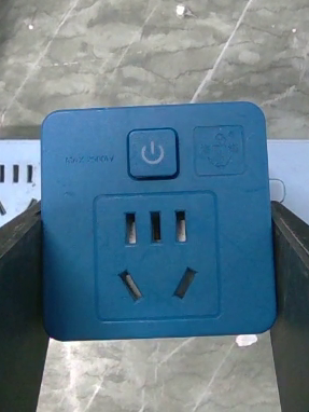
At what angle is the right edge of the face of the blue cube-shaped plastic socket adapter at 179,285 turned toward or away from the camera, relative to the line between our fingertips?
0°
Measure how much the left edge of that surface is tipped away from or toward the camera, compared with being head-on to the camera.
away from the camera by 1°
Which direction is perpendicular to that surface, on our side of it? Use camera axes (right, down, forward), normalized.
x=-0.07, y=0.03, z=-1.00
